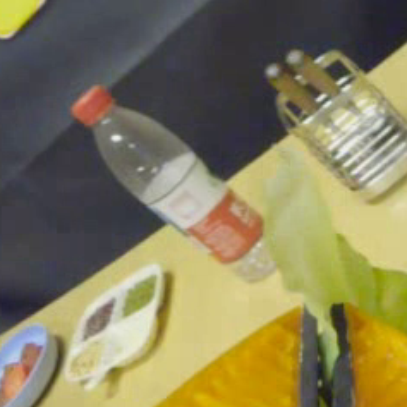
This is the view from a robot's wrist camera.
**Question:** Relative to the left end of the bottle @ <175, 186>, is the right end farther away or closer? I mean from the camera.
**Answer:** Farther away.

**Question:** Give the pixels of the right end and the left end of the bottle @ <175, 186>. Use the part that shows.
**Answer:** <273, 272> and <83, 94>

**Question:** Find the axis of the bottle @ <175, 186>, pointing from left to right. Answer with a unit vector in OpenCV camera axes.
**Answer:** (0.66, 0.69, 0.29)

